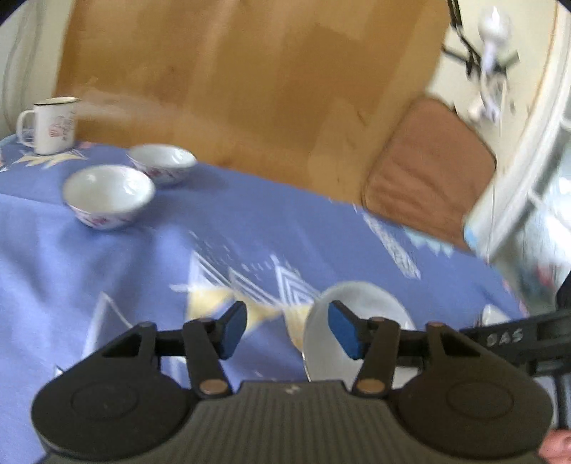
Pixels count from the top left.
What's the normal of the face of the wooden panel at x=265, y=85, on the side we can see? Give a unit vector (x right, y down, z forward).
x=0.12, y=0.56, z=-0.82
